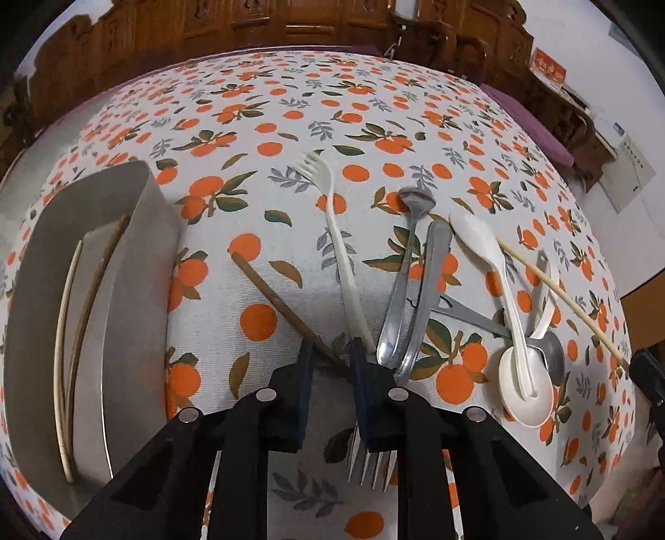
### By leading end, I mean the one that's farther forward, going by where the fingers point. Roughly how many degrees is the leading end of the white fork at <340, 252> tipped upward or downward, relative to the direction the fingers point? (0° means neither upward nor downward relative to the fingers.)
Up by 51°

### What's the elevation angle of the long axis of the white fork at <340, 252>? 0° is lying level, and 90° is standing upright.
0°

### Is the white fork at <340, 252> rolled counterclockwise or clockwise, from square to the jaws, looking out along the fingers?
CCW

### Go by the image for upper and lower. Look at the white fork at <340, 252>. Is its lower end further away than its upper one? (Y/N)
N

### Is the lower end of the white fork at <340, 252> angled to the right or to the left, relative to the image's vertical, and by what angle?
Right by 13°

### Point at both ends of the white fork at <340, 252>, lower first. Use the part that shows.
<363, 355> and <316, 151>

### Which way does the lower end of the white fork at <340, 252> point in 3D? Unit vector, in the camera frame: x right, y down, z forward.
[0.18, 0.88, -0.44]

